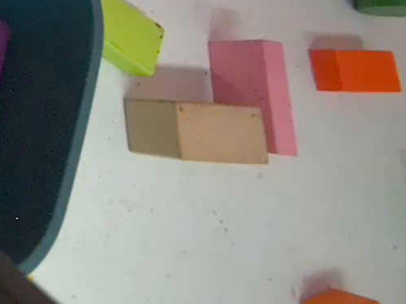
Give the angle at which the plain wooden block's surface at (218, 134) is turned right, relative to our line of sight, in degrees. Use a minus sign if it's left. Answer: 55
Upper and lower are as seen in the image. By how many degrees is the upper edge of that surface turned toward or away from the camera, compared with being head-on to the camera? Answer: Toward by 2 degrees
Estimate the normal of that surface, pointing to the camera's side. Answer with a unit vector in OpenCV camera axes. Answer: x=0.80, y=0.04, z=-0.59
